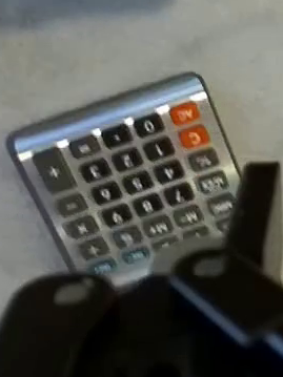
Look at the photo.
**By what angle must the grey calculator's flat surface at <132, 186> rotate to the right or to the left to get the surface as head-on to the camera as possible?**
Turn it right by 2 deg

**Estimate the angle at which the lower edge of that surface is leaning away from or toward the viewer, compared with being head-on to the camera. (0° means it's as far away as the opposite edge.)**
Away by 26 deg

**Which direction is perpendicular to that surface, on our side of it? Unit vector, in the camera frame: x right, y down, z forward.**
x=-0.02, y=0.45, z=-0.89

